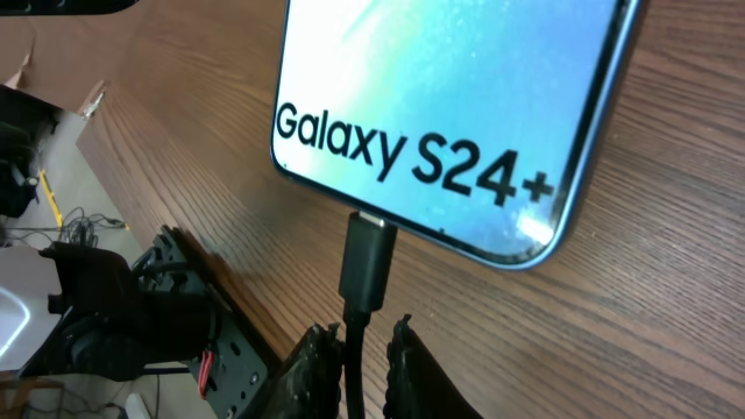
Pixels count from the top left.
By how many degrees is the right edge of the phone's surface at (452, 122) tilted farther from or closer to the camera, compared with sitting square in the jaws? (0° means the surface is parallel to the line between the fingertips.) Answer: 36° closer.
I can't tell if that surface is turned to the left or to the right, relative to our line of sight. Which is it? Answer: Left.
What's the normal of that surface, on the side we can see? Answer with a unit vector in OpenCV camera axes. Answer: x=-0.58, y=0.04, z=-0.81
